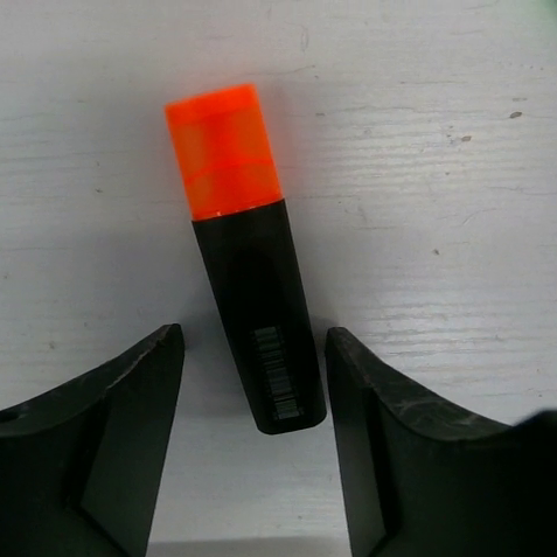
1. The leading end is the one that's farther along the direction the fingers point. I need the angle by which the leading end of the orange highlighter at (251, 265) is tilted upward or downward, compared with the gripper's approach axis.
Up by 55°.
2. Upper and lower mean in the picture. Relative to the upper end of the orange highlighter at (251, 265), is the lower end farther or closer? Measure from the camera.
Farther.
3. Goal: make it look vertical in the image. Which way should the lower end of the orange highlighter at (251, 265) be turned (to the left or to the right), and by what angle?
Turn it left by 14°.
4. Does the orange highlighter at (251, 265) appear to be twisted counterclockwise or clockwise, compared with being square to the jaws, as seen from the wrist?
CCW.
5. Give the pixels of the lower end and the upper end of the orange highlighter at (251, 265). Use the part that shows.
(292, 431) and (209, 93)
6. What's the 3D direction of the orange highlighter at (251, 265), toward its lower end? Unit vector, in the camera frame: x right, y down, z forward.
(0.22, 0.94, 0.25)
